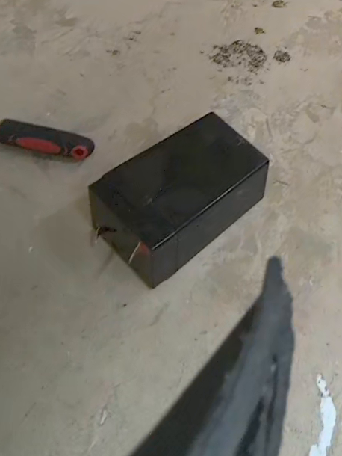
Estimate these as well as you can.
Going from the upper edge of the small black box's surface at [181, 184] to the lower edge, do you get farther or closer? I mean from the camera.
Closer
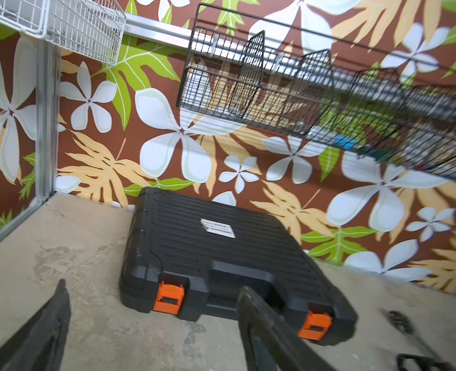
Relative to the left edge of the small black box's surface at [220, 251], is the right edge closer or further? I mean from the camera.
Further
